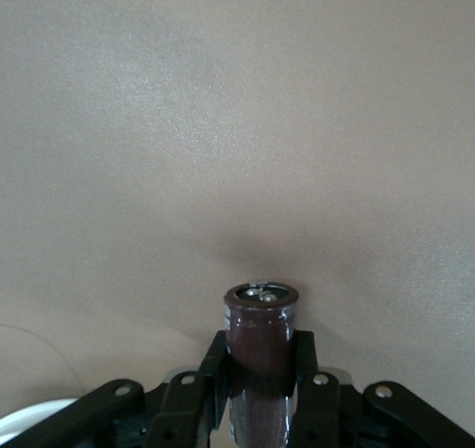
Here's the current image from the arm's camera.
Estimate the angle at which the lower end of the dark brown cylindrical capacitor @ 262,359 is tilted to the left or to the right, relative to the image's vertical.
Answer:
0 deg.
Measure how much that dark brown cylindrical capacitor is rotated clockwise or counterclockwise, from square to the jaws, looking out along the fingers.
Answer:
2 deg CW.
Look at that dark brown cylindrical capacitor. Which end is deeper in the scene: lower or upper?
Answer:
Lower.
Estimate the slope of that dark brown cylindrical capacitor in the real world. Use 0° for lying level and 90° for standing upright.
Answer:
2 deg.
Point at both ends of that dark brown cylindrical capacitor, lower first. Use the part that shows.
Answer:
262,447 and 262,282
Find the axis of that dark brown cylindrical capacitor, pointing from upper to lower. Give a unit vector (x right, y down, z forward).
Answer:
x=0.00, y=1.00, z=0.09
